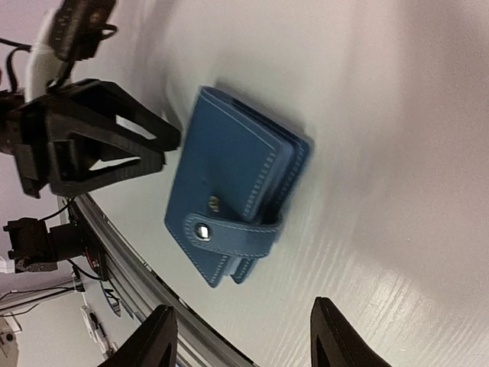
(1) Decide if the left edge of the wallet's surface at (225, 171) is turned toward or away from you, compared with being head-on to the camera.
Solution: away
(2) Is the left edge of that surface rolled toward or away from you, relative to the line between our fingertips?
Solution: away
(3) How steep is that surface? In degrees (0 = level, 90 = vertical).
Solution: 4 deg
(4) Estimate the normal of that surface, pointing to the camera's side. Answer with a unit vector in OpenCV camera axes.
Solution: x=-0.69, y=0.10, z=-0.71
